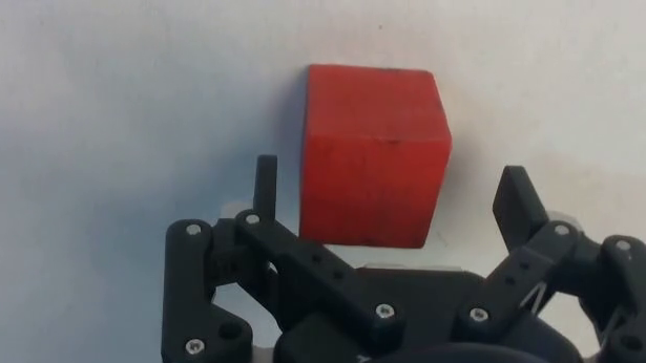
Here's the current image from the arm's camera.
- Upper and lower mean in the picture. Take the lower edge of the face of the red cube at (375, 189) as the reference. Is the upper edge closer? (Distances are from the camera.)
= Yes.
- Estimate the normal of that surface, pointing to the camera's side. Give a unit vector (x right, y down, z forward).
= [0.01, 0.59, -0.81]
